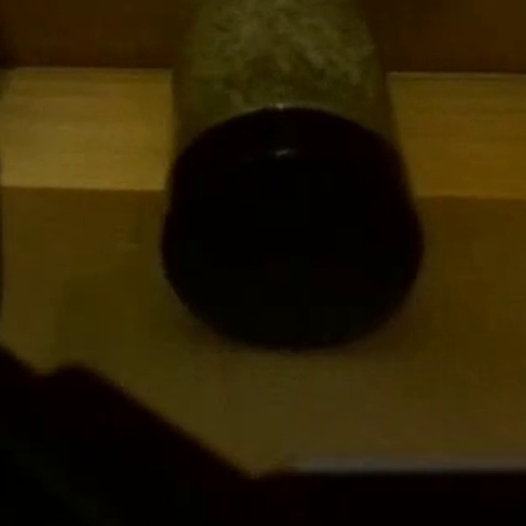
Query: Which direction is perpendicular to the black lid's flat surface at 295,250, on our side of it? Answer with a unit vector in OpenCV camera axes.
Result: [0.03, 0.59, -0.80]
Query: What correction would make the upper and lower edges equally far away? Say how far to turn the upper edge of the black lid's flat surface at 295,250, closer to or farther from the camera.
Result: turn it farther from the camera by 36°
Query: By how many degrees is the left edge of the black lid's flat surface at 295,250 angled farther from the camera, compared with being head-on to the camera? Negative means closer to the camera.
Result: -4
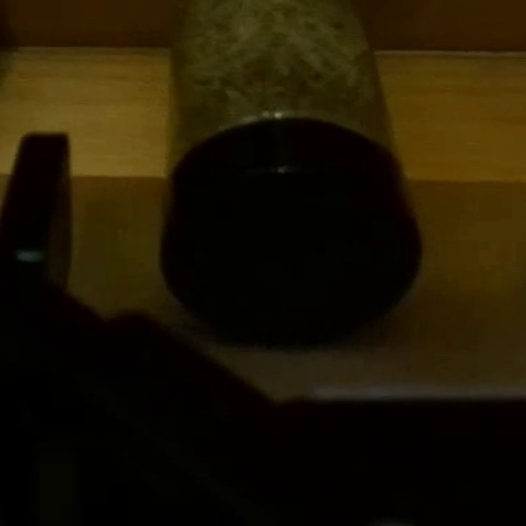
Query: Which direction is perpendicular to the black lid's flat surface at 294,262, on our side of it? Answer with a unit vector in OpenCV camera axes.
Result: [0.04, 0.72, -0.70]
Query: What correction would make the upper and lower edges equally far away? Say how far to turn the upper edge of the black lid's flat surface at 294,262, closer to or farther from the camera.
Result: turn it farther from the camera by 46°
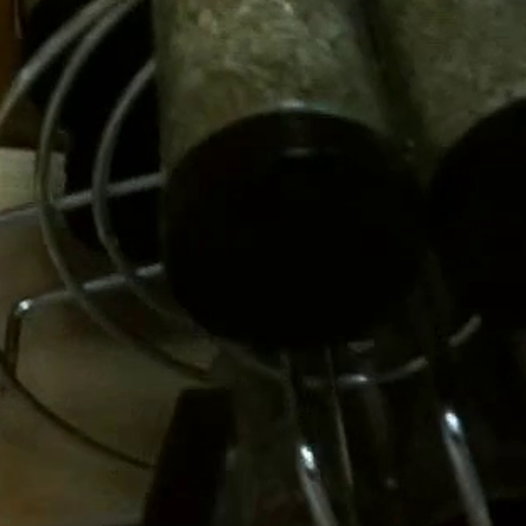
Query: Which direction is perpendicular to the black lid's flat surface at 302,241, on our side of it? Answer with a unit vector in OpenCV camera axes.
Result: [0.04, 0.53, -0.85]
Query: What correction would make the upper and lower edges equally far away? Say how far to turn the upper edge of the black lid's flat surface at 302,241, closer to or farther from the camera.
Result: turn it farther from the camera by 31°
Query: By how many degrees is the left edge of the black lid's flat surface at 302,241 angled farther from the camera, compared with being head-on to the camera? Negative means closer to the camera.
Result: -4
